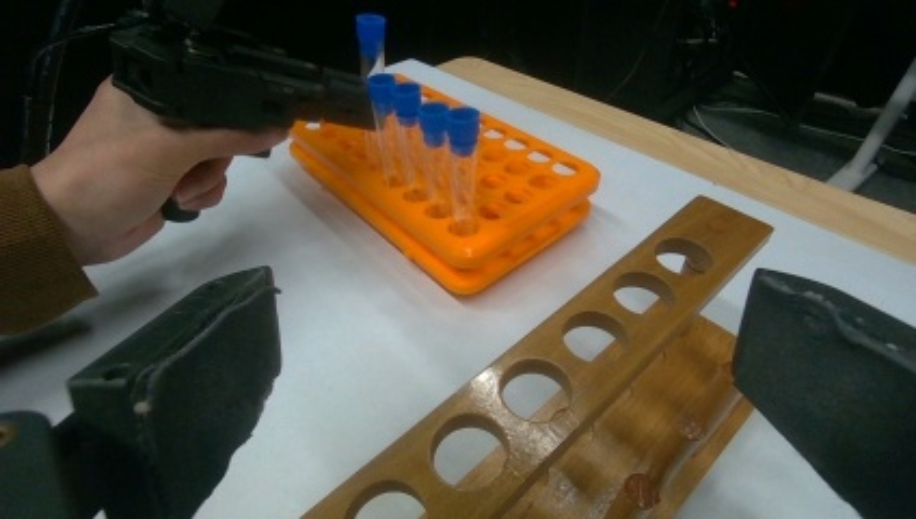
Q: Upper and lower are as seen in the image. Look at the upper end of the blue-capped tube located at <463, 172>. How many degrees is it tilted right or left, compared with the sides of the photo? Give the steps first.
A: Ends: upper <462, 107>; lower <464, 234>
Result: left by 1°
